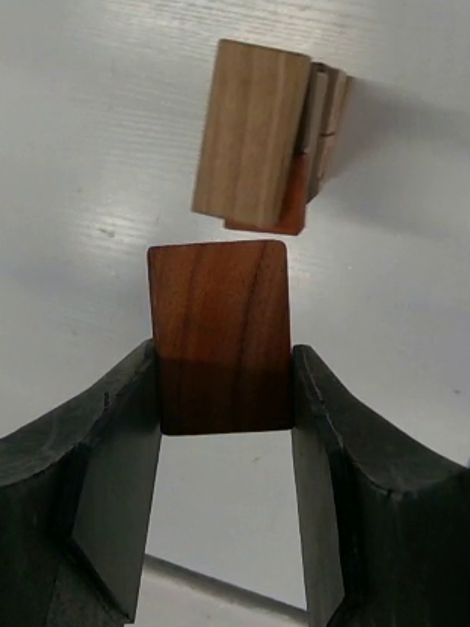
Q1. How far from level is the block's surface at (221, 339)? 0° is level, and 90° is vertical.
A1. 15 deg

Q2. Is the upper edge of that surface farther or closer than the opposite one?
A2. closer

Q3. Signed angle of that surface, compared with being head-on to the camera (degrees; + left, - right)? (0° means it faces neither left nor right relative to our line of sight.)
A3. 4

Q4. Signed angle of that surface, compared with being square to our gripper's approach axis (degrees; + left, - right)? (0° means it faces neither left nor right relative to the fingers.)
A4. 1

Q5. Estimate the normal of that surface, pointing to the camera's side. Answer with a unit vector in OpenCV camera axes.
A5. [-0.05, 0.22, -0.97]

